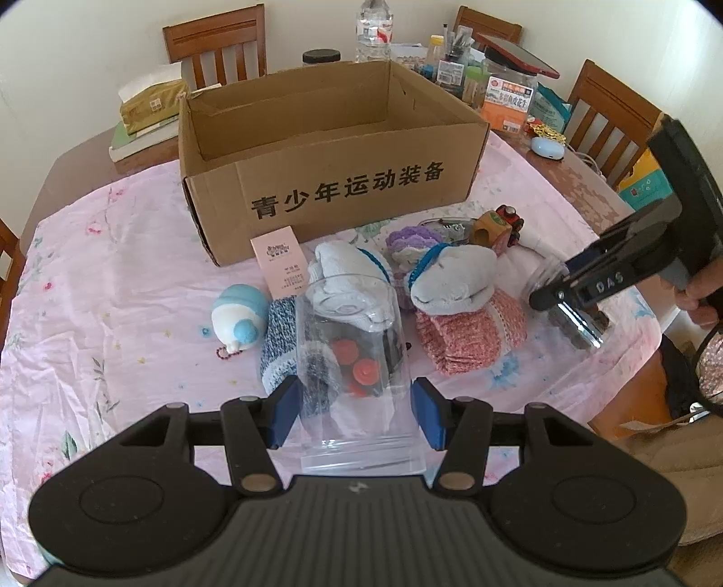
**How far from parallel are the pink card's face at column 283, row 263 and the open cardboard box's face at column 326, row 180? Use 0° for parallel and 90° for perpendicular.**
90°

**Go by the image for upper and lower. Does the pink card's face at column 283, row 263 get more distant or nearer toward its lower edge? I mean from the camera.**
Nearer

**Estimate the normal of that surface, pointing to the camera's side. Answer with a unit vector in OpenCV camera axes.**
(0.03, -0.57, -0.82)

